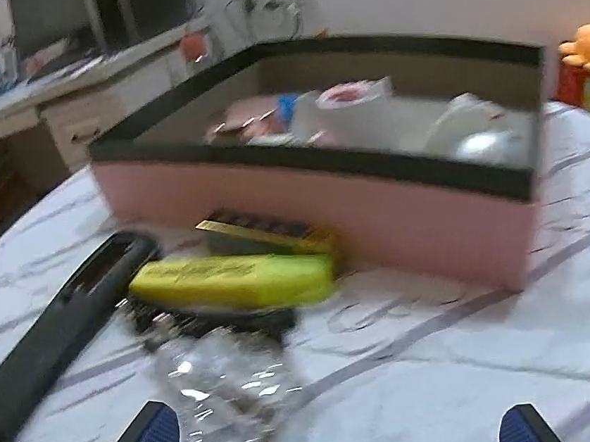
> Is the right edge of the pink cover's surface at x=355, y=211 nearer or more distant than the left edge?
Nearer
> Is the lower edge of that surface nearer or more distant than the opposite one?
More distant
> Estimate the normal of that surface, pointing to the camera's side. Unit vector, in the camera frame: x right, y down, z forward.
x=-0.49, y=0.54, z=-0.69
